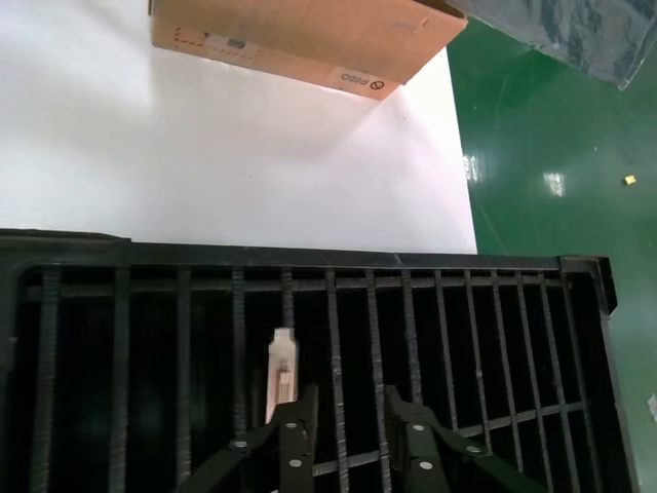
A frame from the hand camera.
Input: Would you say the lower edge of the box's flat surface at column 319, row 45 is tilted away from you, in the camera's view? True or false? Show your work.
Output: Normal (right, down, forward): x=0.04, y=0.98, z=-0.20
Result: true
